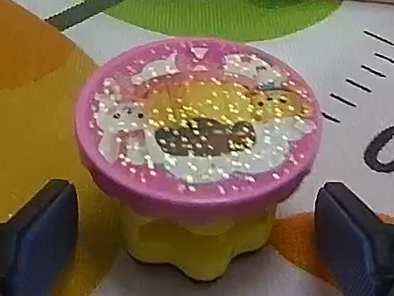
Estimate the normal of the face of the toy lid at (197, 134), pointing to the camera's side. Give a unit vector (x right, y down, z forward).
[0.01, -0.66, -0.75]
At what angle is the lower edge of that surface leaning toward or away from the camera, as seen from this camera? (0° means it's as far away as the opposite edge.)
42 deg toward the camera
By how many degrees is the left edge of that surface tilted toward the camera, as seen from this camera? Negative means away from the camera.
1
